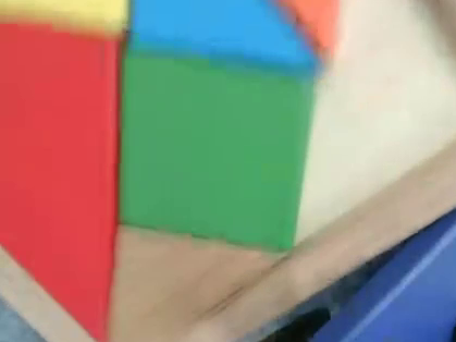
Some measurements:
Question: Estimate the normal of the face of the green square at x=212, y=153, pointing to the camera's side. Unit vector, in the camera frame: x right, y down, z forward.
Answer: [-0.25, 0.25, -0.93]

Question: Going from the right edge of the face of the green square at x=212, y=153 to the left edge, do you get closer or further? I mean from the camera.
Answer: Further.

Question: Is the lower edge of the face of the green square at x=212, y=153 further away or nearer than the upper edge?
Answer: Further away.

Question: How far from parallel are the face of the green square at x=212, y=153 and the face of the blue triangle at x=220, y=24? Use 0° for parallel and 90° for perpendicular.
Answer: 2 degrees.

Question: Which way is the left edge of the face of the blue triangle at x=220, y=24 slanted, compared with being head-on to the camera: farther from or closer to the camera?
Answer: Farther from the camera.

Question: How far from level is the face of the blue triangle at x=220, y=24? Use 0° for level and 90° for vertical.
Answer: 1 degree.

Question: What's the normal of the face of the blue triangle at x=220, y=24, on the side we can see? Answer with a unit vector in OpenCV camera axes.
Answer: [-0.22, 0.29, -0.93]

